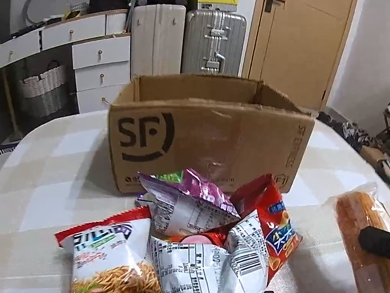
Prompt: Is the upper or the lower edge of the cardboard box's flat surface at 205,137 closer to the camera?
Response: upper

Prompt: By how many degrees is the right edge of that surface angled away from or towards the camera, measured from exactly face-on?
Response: 6 degrees away

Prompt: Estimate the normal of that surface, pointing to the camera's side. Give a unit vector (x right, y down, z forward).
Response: x=0.06, y=0.47, z=-0.88

